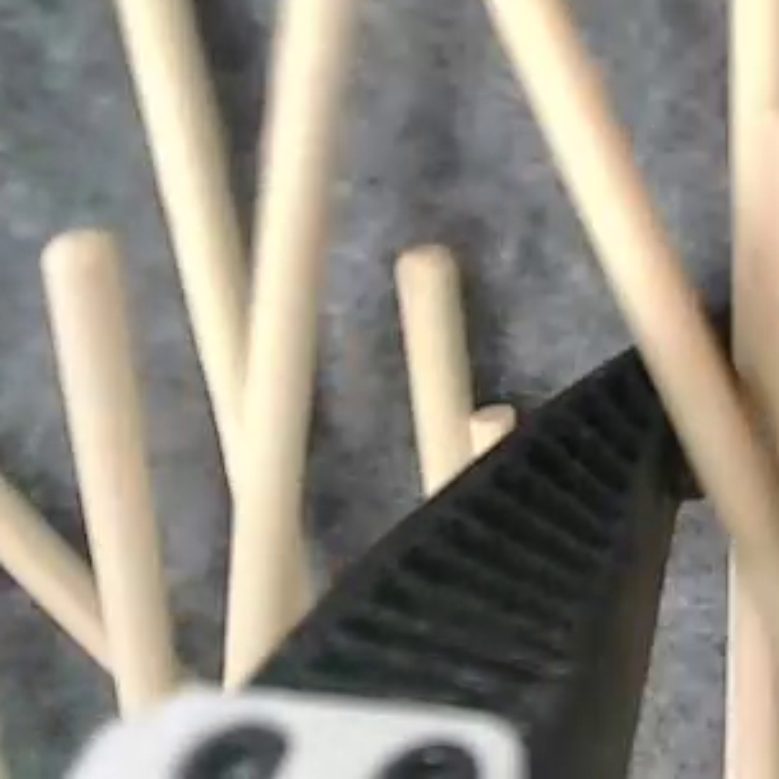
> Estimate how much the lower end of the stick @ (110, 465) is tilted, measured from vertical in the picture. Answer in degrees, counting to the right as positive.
10
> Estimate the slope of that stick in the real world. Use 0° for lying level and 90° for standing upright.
2 degrees
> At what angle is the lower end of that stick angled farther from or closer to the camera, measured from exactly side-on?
farther from the camera by 26 degrees
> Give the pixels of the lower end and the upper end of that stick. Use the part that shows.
(154, 705) and (71, 232)
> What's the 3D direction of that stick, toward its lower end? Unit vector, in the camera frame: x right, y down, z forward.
(0.11, 0.90, 0.42)
